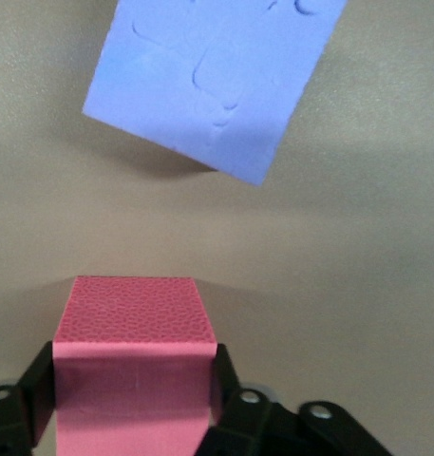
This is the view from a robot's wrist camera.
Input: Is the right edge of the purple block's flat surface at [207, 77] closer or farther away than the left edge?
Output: farther away
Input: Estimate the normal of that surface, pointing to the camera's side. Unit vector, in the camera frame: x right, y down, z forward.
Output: [0.20, 0.25, -0.95]
